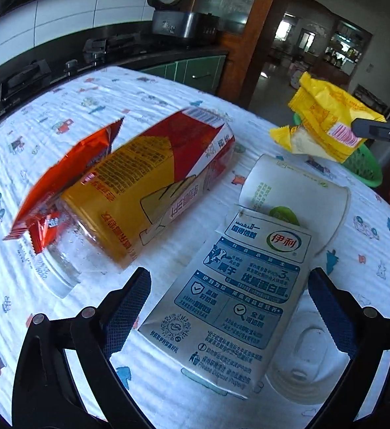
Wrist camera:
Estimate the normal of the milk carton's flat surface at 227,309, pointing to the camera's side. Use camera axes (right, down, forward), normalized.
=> [-0.13, -0.73, -0.67]
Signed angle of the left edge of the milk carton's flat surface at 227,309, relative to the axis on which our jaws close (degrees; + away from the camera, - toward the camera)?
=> 2
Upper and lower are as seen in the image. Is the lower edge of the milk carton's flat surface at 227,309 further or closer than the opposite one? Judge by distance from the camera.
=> Closer.
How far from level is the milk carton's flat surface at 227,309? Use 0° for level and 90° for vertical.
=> 19°.
